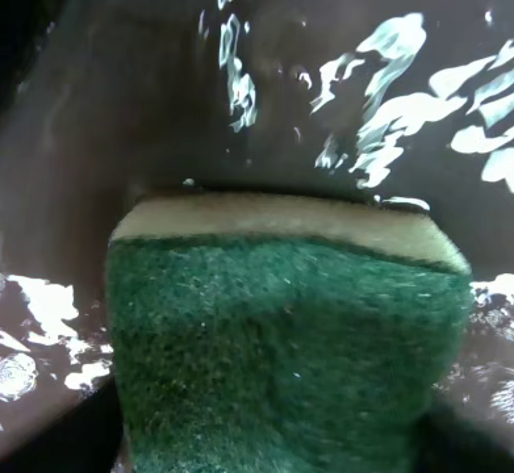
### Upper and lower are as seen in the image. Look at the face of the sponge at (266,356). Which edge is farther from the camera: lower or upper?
The lower edge.

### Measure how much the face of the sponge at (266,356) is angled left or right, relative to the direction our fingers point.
Left by 2 deg.

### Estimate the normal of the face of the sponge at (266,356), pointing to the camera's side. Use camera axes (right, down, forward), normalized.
(-0.05, 0.19, -0.98)

